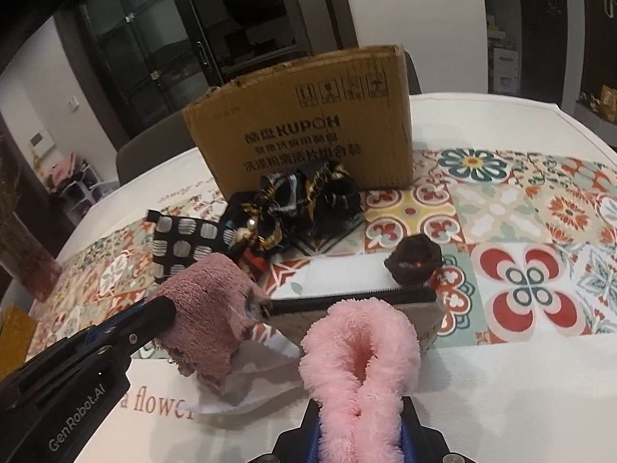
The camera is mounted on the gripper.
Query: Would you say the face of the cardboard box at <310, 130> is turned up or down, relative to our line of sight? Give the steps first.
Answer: Normal (right, down, forward): (-0.23, 0.69, -0.69)
Result: down
